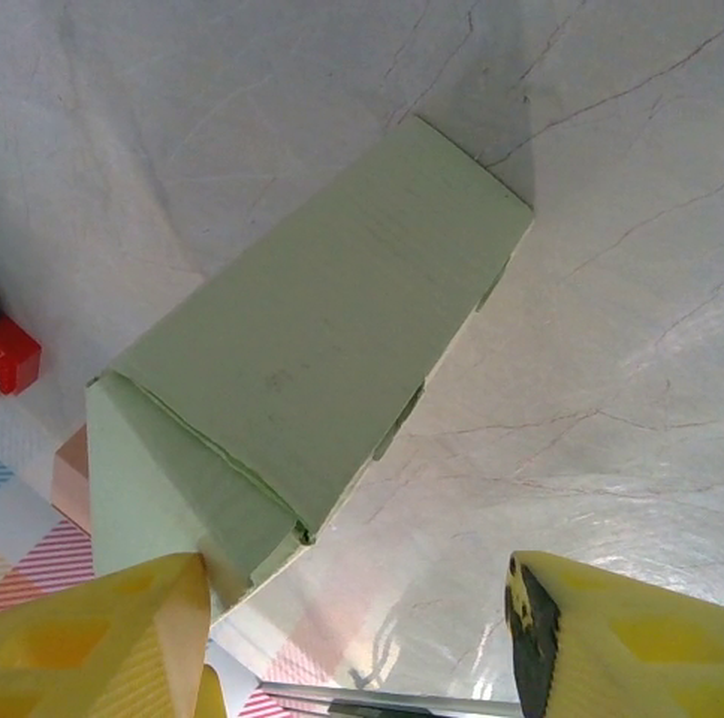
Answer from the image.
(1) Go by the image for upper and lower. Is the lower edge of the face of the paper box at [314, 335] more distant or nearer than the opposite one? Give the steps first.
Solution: Normal (right, down, forward): x=0.32, y=-0.48, z=-0.82
Result: nearer
